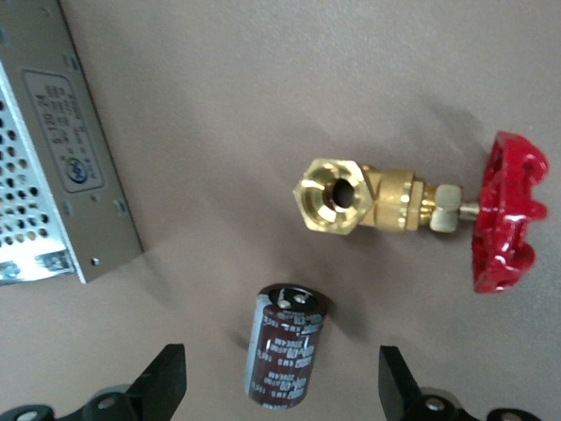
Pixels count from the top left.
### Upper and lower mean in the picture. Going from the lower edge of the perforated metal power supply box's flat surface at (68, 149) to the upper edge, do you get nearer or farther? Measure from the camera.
farther

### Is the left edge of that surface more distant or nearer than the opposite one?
nearer

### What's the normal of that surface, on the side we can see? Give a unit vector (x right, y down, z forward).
x=0.94, y=-0.19, z=-0.28

